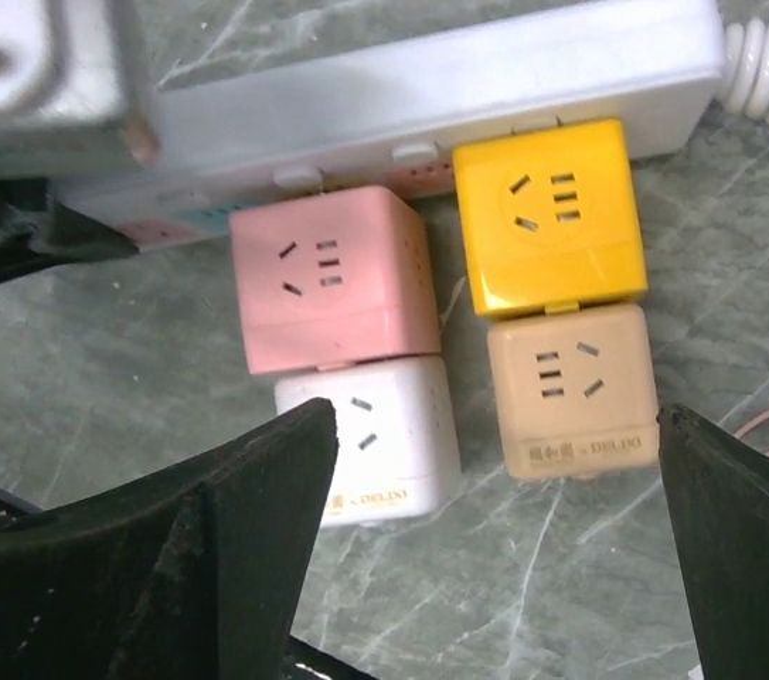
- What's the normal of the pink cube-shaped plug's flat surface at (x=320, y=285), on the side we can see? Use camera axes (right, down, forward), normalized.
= (-0.29, 0.00, -0.96)
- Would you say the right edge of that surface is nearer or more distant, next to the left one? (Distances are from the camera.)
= Nearer
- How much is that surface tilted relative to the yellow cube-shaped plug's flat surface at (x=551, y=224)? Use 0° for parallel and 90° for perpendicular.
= 2°
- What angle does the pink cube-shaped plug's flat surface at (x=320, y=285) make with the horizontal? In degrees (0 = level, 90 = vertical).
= 4°
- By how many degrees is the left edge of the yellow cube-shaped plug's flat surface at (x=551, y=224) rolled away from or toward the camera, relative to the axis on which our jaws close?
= 3° away
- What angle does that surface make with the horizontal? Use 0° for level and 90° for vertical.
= 2°
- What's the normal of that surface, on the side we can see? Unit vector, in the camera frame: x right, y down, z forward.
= (-0.28, 0.04, -0.96)
